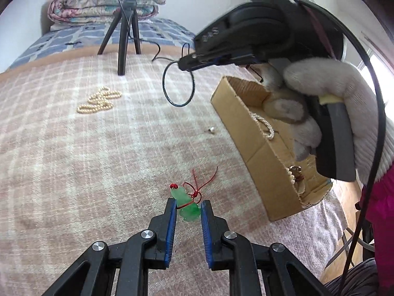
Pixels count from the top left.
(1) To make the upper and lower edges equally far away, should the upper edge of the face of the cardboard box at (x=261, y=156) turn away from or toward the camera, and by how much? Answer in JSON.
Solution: {"turn": "away", "degrees": 12}
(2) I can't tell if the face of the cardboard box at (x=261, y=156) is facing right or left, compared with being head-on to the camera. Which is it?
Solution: Left
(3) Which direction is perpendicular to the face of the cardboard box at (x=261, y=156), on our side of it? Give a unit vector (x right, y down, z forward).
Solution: (-0.90, 0.14, -0.42)
